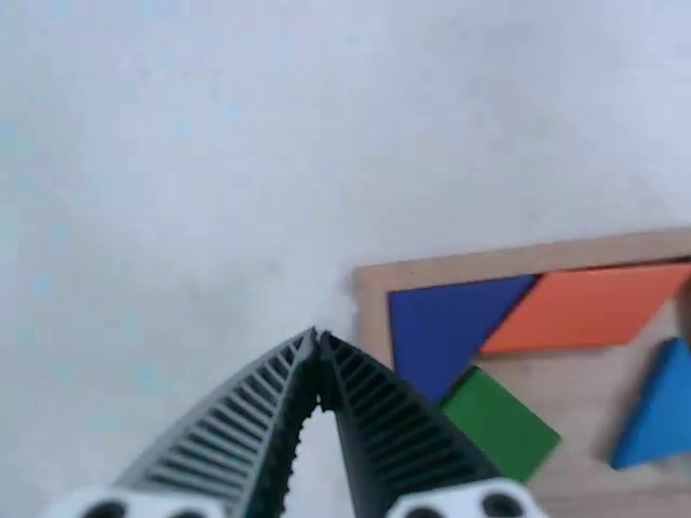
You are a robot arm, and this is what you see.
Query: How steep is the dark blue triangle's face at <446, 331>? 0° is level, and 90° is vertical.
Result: 1 degree
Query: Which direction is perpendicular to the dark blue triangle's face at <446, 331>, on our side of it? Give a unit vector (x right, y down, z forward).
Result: x=-0.07, y=-0.09, z=-0.99
